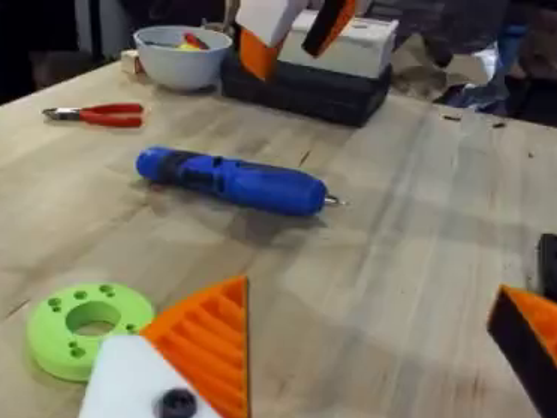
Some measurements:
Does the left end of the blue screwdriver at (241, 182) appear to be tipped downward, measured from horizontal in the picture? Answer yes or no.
no
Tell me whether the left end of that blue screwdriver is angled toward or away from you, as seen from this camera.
away
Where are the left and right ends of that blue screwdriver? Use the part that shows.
(137, 159) and (343, 205)
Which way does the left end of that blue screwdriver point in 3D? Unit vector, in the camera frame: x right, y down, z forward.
[-0.95, -0.22, 0.23]
